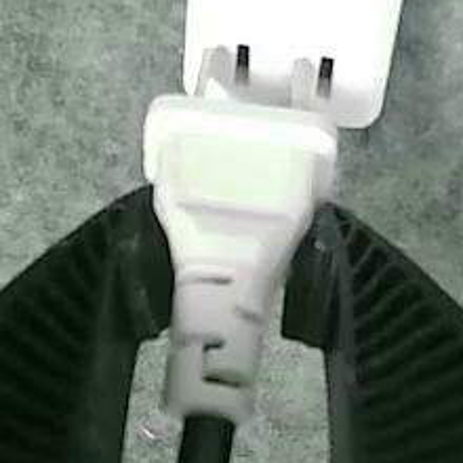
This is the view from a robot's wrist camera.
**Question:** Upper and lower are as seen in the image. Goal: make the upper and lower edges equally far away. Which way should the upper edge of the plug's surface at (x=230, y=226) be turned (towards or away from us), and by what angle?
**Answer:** turn it 4 degrees towards us

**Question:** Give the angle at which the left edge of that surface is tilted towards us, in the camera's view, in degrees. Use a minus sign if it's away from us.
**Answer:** -3

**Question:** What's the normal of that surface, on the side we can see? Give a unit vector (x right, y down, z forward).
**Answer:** x=-0.05, y=-0.06, z=-1.00

